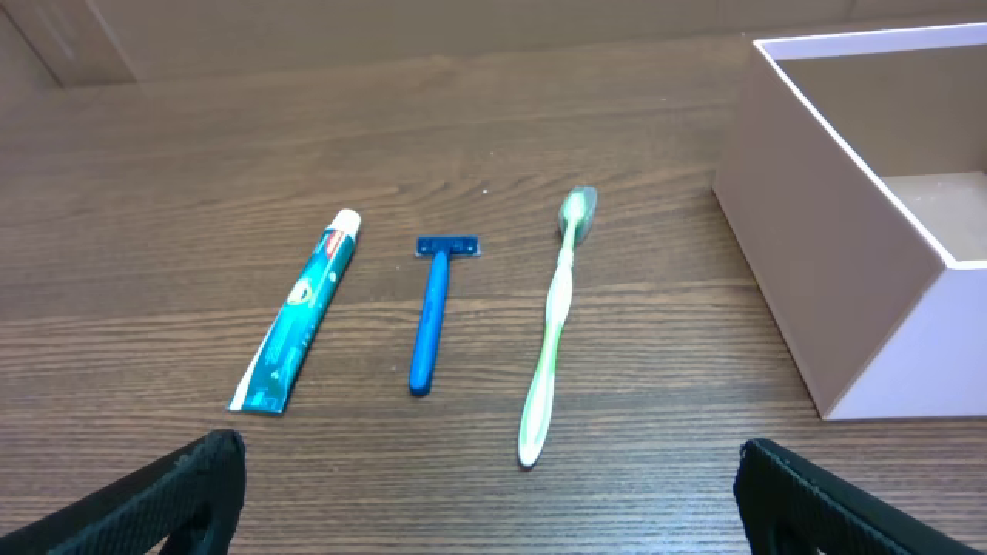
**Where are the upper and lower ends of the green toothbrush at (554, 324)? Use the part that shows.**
(582, 185) and (525, 467)

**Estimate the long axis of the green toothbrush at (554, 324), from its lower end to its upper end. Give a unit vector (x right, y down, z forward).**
(0.24, -0.75, 0.62)

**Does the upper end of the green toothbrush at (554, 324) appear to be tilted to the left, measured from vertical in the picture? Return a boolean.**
false

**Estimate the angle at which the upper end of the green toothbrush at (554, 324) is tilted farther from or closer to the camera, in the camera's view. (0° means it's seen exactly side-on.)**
38° farther from the camera

